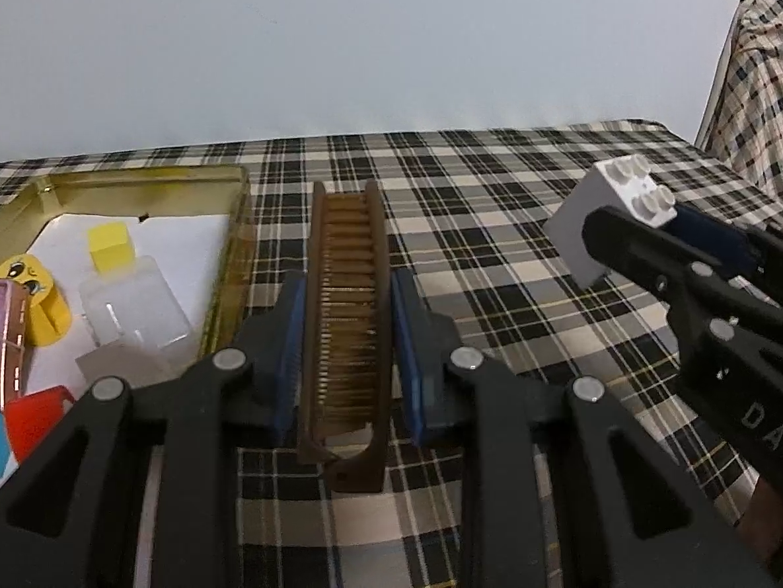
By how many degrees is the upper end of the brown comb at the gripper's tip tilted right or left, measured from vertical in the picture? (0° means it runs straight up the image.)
right by 2 deg

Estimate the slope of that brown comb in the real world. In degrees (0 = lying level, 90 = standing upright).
24 deg

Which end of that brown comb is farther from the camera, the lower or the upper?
upper

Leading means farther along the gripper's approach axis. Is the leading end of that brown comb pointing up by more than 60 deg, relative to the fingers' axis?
no

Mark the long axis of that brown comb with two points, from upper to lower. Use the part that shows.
<349, 180> and <338, 493>

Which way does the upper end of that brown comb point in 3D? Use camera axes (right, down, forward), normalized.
(-0.02, -0.93, 0.37)

